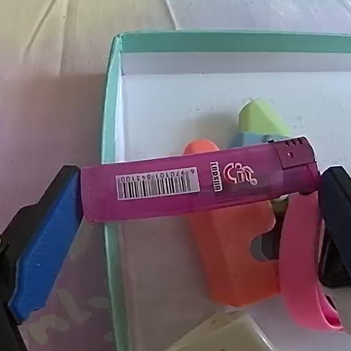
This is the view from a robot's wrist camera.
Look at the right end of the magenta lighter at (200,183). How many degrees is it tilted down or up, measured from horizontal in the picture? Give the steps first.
Ends: right (317,160); left (81,198)
Result: 9 degrees up.
